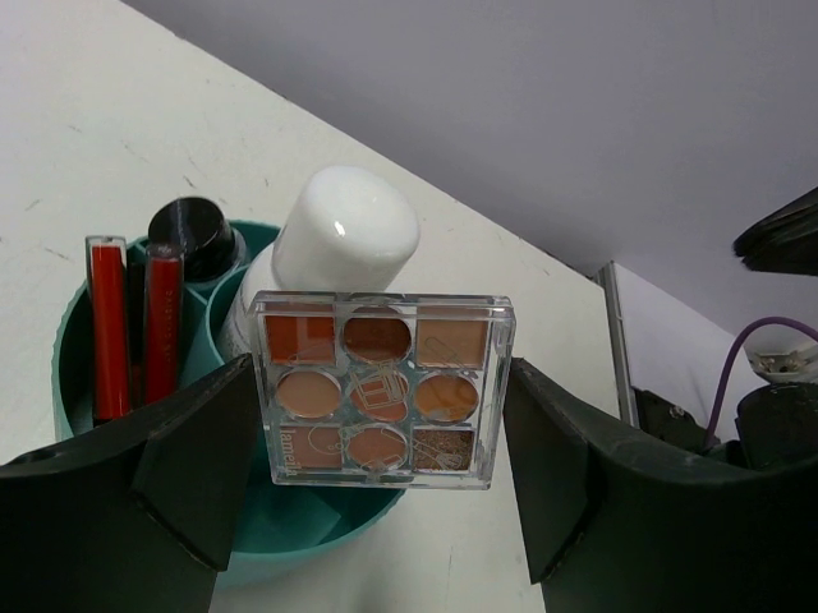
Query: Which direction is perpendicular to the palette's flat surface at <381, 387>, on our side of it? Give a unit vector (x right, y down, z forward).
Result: [0.01, 0.45, -0.89]
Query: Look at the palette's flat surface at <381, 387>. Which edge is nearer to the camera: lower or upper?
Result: Upper
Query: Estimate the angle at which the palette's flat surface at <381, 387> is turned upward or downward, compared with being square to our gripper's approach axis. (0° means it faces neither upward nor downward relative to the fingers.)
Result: 24° up
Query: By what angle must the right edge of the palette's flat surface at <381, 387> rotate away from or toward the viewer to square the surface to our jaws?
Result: 0°
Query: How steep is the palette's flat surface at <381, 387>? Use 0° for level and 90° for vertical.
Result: 69°
